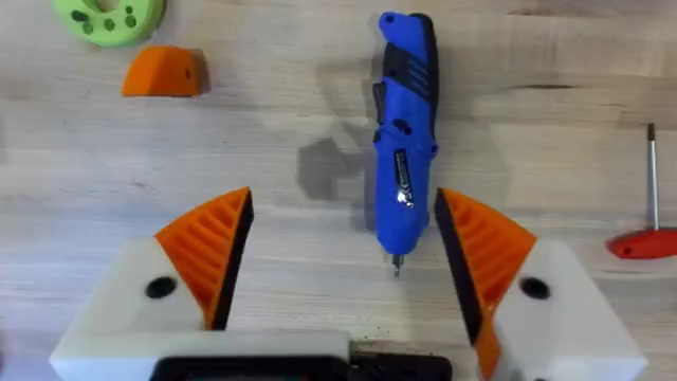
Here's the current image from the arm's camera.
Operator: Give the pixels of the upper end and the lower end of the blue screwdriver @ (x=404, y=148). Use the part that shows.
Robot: (x=414, y=11) and (x=396, y=275)
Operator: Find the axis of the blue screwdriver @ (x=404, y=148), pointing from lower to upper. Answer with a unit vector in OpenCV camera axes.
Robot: x=0.04, y=-0.98, z=-0.19
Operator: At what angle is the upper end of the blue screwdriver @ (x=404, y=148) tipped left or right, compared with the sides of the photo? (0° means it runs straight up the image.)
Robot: Right by 4 deg.
